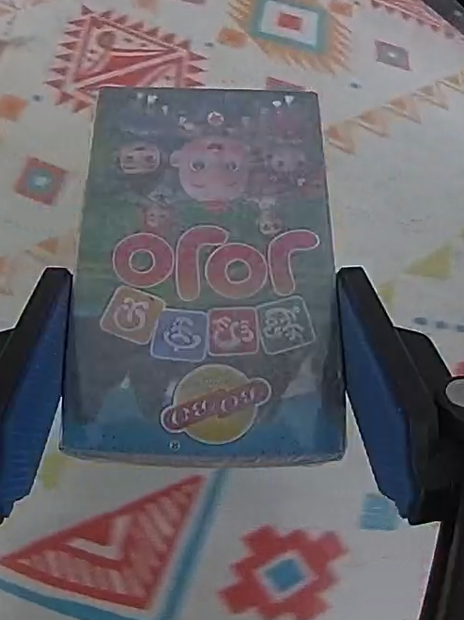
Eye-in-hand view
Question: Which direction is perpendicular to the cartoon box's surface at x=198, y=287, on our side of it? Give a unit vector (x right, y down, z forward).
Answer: (0.10, -0.26, -0.96)

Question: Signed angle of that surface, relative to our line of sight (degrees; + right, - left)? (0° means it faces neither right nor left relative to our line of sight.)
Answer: 3

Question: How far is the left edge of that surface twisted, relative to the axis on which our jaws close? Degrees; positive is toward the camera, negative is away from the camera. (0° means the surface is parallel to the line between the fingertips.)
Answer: 2

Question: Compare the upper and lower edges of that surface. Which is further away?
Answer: The upper edge.

